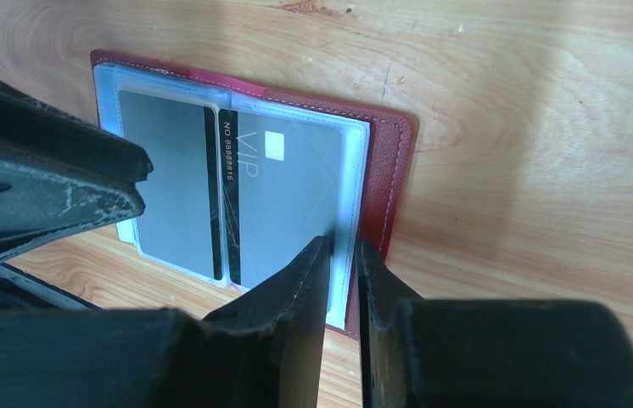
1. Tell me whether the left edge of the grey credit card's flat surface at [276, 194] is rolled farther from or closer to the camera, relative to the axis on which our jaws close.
Farther.
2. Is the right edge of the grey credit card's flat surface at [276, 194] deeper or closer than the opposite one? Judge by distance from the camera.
Closer.
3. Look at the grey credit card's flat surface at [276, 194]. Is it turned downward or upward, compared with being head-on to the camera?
Down.
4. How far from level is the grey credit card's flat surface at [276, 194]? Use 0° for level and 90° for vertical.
3 deg.
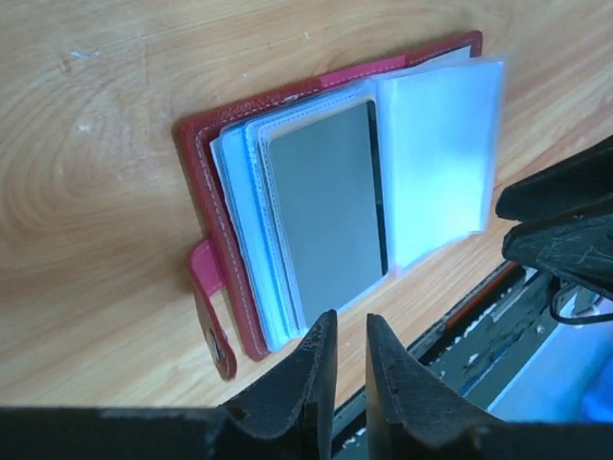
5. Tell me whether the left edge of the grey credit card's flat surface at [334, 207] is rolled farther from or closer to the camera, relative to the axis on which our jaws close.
Closer.
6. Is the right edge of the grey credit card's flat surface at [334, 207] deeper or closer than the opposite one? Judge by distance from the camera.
Deeper.
